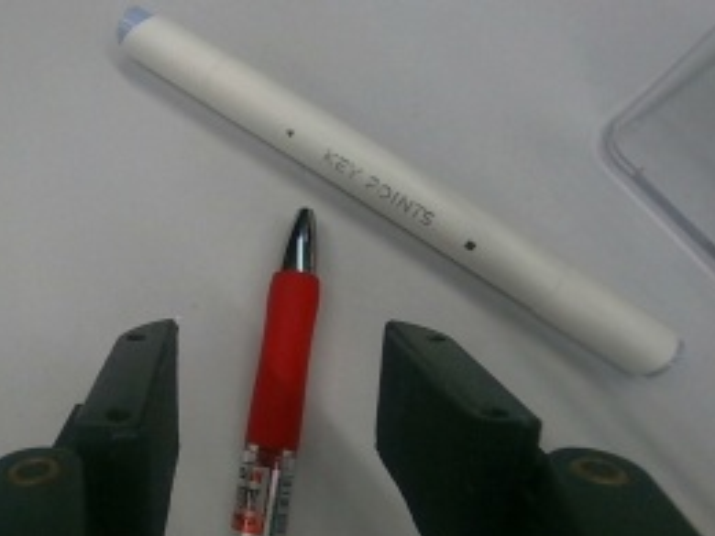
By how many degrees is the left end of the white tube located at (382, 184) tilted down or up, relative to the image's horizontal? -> 32 degrees up
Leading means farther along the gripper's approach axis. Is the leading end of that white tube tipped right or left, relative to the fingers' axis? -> left
